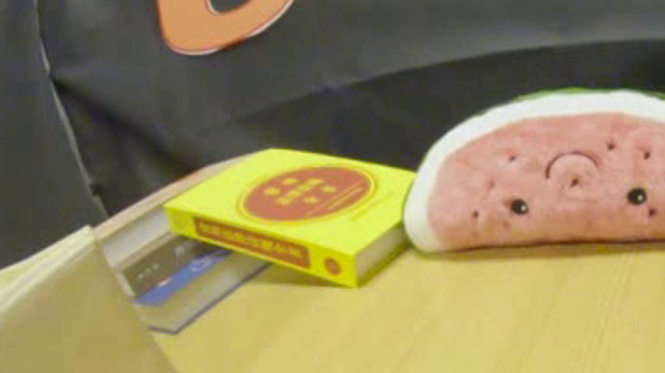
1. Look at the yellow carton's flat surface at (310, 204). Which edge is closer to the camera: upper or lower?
The lower edge.
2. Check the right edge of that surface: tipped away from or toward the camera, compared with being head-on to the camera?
Toward the camera.
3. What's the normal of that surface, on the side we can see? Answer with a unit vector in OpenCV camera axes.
(-0.07, -0.86, -0.50)
